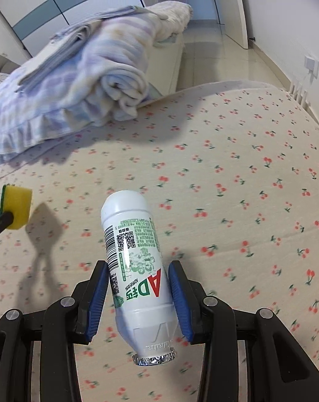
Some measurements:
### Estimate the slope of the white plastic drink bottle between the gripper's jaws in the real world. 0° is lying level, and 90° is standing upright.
1 deg

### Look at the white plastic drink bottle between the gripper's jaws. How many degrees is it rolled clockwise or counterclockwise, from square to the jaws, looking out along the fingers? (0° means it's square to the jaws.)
16 deg counterclockwise

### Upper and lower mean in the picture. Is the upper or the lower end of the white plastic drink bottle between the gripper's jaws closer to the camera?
Lower

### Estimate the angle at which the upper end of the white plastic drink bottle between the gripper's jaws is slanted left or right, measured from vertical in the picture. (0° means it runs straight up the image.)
12 deg left

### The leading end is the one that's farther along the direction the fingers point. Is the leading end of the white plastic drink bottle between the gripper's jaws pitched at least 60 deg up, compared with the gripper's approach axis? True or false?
False

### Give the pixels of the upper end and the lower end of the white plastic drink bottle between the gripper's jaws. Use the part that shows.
(122, 190) and (158, 364)

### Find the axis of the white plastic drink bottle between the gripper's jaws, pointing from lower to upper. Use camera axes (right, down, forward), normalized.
(-0.25, -0.81, 0.54)

